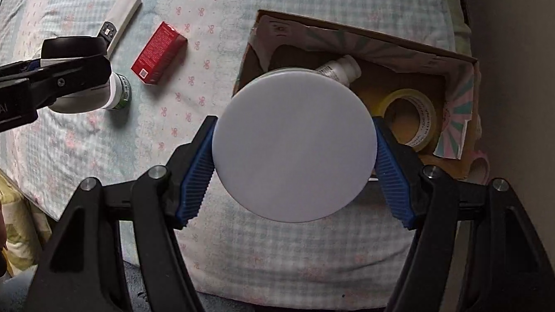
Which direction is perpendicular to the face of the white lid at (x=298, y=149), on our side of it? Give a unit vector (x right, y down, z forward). [-0.04, 0.34, -0.94]
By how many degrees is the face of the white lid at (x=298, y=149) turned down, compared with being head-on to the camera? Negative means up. 19
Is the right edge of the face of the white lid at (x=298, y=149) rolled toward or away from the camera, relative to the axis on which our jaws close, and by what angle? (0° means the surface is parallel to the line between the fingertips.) 1 degree away from the camera
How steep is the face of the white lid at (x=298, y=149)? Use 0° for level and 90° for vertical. 12 degrees
